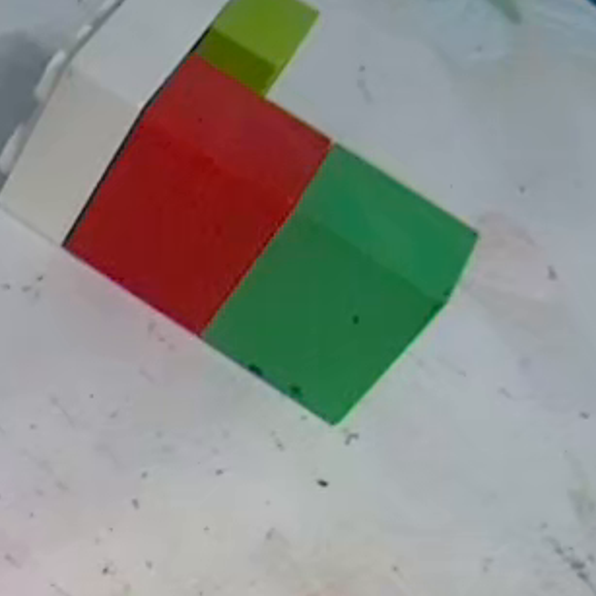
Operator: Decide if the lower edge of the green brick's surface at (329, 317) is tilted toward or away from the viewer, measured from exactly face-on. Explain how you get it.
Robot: Normal (right, down, forward): (-0.15, 0.38, -0.91)
Result: away from the viewer
